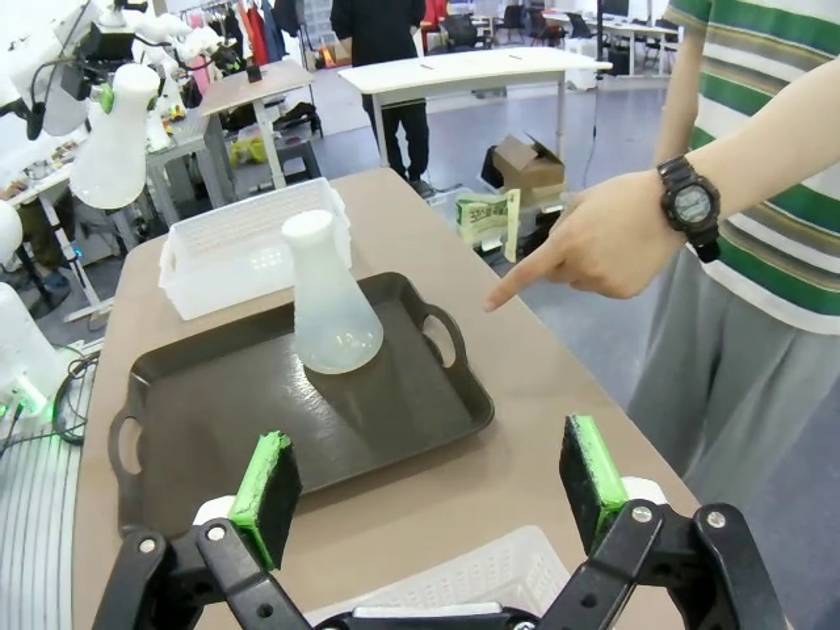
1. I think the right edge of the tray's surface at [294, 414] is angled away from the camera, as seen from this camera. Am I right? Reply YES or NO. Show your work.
Normal (right, down, forward): [-0.11, -0.76, -0.64]
Result: NO
